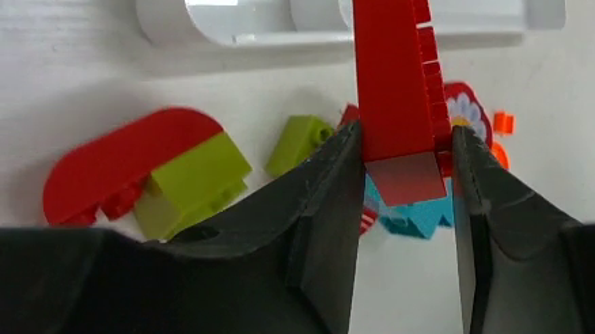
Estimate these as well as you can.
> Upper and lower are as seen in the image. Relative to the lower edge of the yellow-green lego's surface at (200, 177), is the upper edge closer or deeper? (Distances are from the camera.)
deeper
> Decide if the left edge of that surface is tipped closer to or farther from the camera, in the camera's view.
closer to the camera
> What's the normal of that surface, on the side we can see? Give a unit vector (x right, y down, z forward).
(0.42, -0.29, -0.86)
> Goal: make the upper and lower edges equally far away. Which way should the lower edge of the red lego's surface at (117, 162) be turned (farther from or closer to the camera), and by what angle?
turn it 19° farther from the camera
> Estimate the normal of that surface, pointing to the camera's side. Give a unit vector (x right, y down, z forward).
(0.38, -0.31, -0.87)
